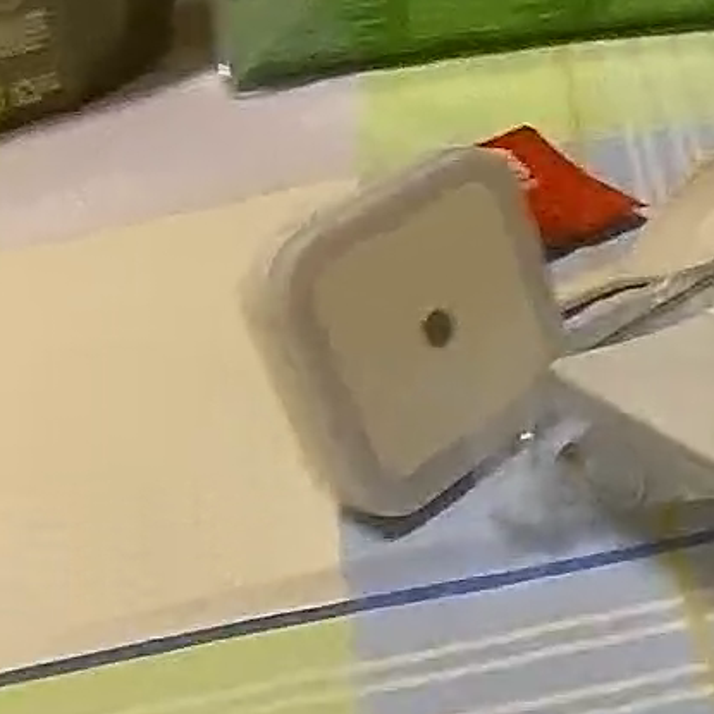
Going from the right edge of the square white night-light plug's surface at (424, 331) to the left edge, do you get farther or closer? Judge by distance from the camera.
Closer.
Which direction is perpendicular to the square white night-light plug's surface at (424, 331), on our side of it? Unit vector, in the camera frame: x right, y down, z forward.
(0.45, 0.06, -0.89)
